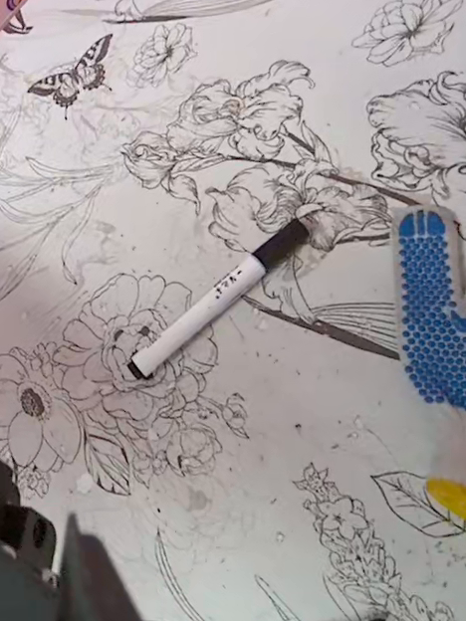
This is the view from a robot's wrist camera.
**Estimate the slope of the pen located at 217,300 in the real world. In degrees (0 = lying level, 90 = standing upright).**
1°.

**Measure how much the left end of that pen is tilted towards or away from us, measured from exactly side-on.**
Towards us by 4°.

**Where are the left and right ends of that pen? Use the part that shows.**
132,375 and 305,222

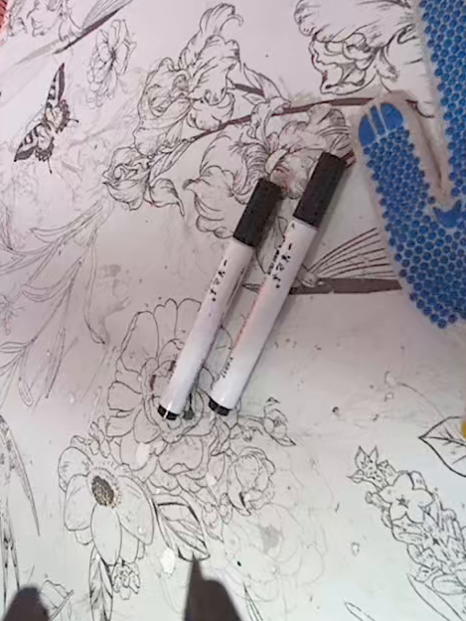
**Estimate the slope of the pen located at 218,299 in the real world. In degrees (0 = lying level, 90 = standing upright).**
0°.

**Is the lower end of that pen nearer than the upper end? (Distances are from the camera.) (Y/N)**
N

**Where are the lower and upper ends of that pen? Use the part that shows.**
164,417 and 271,180

